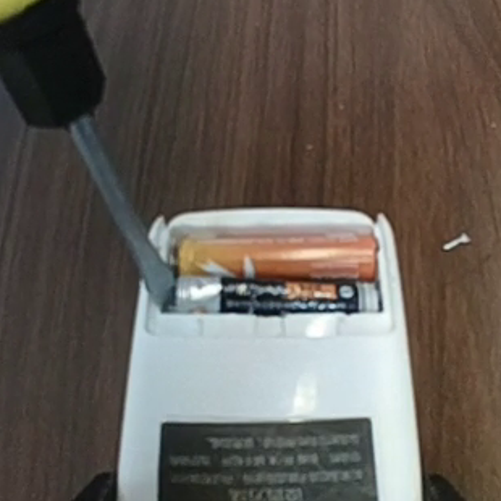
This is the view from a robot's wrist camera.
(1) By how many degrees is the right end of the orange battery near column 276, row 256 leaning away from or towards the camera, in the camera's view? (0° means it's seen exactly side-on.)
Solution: 3 degrees towards the camera
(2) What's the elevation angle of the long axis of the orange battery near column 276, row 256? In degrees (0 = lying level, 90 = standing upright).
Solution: 19 degrees
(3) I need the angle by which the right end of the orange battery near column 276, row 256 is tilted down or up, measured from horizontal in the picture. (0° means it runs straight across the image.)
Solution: 0 degrees
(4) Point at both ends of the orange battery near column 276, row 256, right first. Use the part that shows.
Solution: column 375, row 256 and column 176, row 256
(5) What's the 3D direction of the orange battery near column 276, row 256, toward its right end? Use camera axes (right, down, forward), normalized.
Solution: [1.00, 0.00, -0.09]
